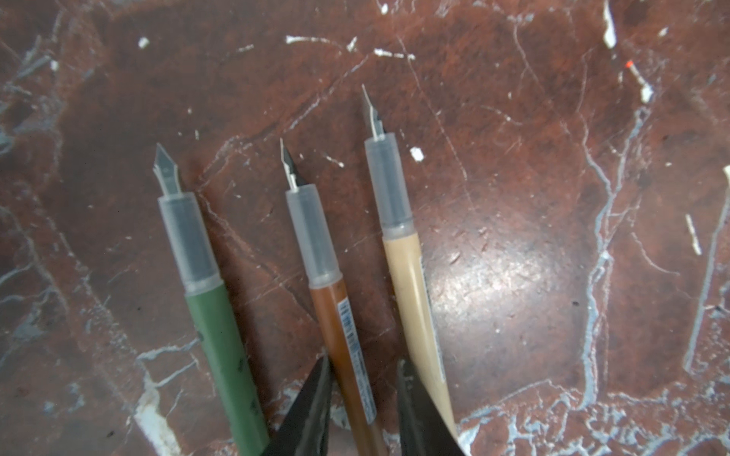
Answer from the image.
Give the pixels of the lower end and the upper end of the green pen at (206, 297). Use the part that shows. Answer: (259, 455) and (155, 144)
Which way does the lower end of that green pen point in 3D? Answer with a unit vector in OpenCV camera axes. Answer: (0.26, 0.96, 0.11)
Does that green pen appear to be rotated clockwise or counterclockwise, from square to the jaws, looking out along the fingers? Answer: counterclockwise
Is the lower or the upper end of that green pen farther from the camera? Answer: lower
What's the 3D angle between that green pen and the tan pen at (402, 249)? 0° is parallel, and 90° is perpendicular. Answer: 2 degrees
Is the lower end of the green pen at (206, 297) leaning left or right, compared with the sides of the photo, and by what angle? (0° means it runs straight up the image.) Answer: 18 degrees right
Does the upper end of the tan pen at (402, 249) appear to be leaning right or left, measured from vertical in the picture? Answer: left
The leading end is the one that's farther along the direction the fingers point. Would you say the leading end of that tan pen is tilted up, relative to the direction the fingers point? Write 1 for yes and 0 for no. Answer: 1
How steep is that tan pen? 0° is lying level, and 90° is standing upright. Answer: 1 degree
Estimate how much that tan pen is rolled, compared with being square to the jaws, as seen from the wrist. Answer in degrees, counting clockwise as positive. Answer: -15
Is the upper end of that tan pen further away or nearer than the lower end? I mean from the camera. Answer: nearer
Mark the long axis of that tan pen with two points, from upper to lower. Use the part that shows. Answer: (365, 84) and (445, 440)
